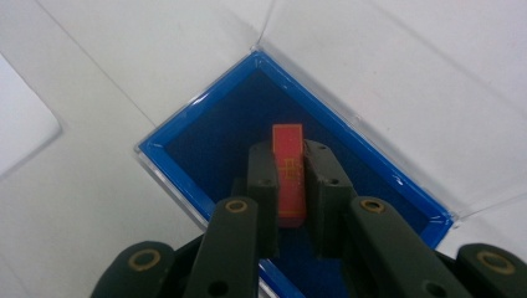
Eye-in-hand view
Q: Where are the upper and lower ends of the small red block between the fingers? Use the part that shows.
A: (286, 123) and (293, 227)
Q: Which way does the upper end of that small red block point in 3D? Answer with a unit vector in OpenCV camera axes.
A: [-0.03, -0.93, 0.38]
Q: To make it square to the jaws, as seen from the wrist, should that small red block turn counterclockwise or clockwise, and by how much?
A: Turn it CW by 2°.
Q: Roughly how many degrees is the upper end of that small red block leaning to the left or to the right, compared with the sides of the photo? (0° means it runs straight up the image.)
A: Left by 4°.
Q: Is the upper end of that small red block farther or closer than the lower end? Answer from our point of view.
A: Farther.
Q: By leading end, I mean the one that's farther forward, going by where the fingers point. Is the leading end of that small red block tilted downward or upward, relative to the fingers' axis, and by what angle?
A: Up by 50°.
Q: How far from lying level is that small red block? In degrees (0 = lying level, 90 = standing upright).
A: 4°.
